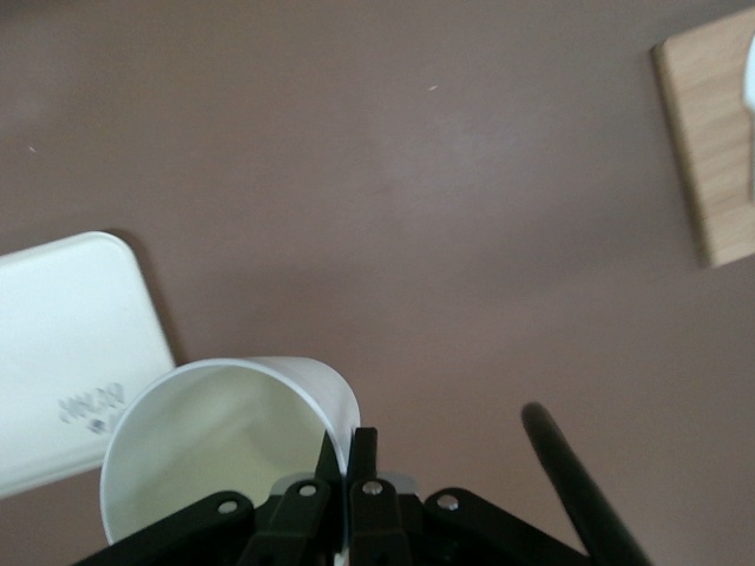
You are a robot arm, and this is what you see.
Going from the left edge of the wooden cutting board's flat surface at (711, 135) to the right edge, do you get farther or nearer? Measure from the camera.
Farther
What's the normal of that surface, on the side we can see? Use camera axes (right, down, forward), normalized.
x=0.08, y=0.13, z=-0.99
